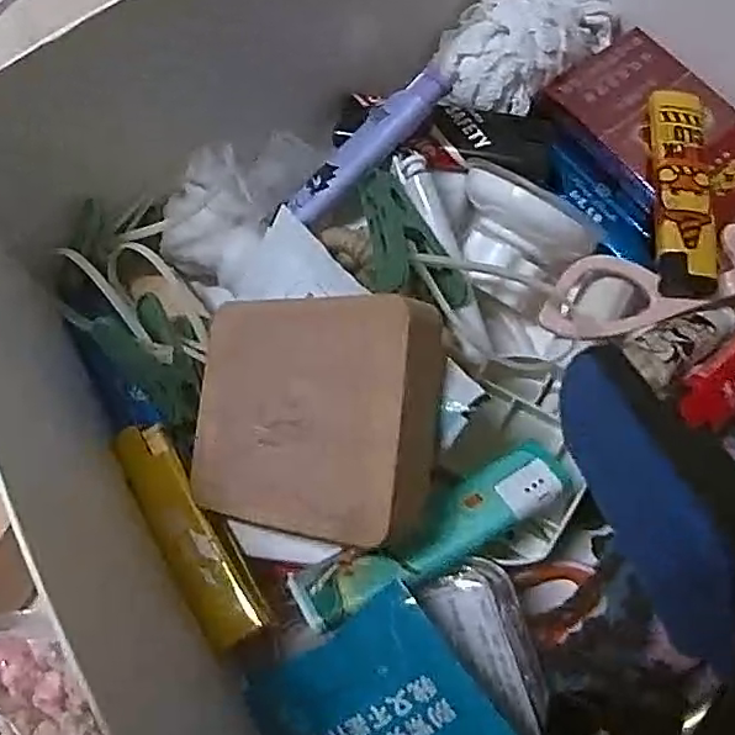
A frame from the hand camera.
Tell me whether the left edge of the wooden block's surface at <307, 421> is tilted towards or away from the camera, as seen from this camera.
away from the camera
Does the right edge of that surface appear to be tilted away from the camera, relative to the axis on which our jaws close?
no
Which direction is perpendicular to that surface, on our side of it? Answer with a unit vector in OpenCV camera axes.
[-0.60, -0.10, -0.80]
